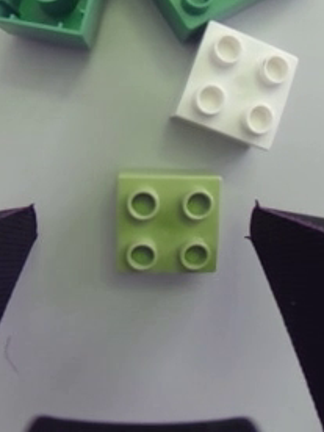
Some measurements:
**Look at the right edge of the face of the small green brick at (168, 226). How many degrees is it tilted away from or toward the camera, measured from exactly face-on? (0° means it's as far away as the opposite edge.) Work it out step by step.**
Normal (right, down, forward): (0.04, 0.29, -0.96)
Result: 3° away

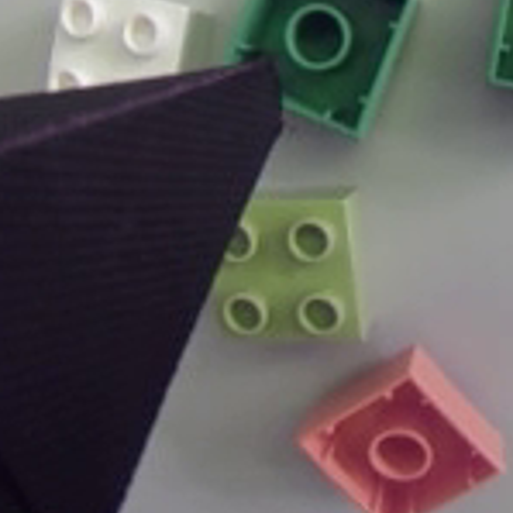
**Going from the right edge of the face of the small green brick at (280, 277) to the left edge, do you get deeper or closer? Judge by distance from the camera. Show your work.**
Normal (right, down, forward): (-0.27, 0.22, -0.94)
Result: deeper

